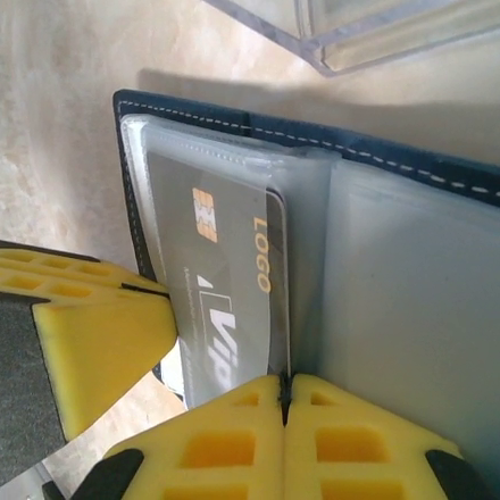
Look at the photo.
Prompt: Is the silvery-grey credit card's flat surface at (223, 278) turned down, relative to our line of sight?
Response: Yes

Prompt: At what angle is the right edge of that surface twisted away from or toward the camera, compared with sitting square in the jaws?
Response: 51 degrees toward the camera

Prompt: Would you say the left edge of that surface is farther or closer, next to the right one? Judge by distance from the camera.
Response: Farther

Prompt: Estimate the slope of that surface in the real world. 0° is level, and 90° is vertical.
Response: 4 degrees

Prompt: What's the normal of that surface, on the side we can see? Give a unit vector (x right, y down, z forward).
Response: [-0.81, 0.25, -0.52]

